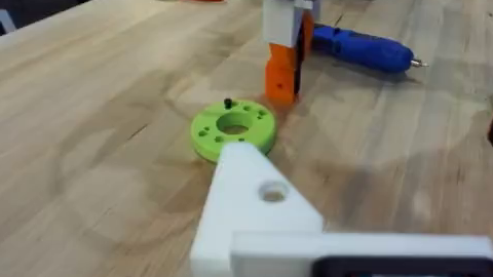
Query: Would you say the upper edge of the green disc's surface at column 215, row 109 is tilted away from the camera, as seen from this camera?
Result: Yes.
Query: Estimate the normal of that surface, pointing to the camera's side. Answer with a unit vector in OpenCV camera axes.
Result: [-0.05, -0.74, -0.67]
